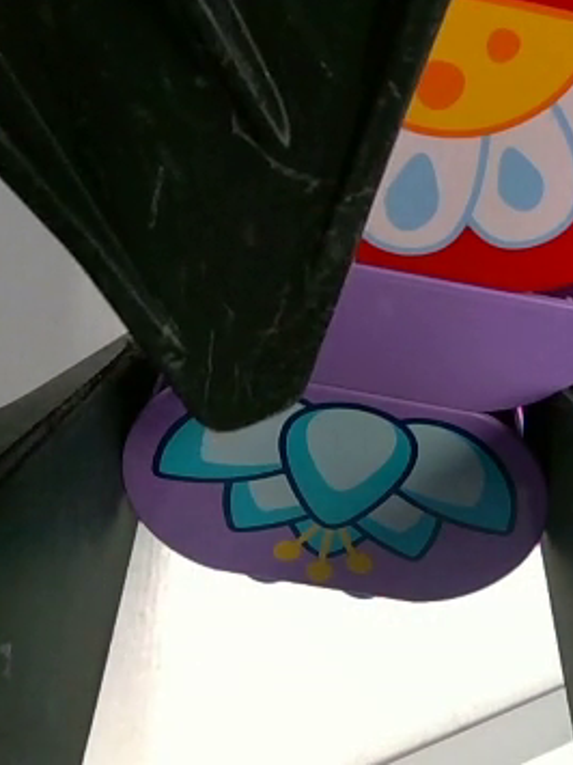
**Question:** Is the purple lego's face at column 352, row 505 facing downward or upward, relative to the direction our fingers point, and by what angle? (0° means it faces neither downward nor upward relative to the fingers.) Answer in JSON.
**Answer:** {"direction": "up", "degrees": 30}

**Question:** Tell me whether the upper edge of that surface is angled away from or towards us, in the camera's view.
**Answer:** Towards.

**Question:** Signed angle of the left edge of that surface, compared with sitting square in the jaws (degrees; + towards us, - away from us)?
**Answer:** -1

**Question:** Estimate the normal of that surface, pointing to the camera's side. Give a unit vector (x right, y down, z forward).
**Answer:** (-0.12, 0.49, -0.86)

